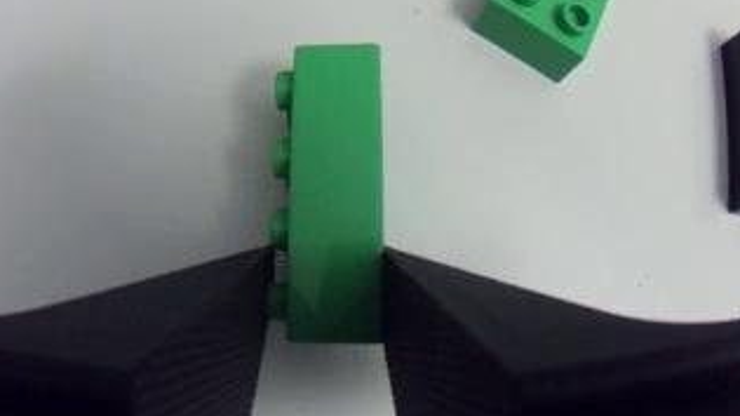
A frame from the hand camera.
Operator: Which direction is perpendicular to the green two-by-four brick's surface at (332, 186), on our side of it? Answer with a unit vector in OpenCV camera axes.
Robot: x=0.08, y=-0.10, z=-0.99
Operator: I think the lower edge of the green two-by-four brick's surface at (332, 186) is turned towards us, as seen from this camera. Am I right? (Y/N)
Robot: Y
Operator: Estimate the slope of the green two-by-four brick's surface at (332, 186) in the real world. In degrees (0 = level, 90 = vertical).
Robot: 3°
